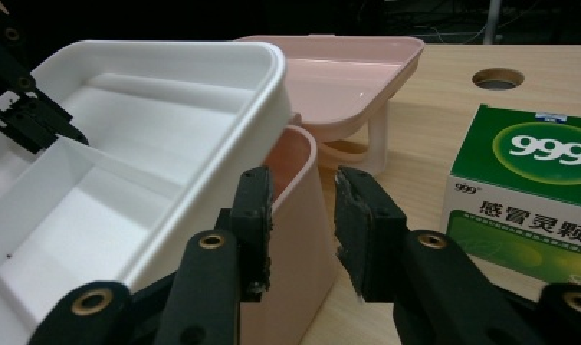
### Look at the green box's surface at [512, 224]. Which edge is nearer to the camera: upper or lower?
upper

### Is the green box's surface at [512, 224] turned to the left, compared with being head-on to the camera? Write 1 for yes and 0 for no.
1

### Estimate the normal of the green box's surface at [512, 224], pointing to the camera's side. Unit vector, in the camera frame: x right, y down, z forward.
[-0.55, 0.64, -0.53]

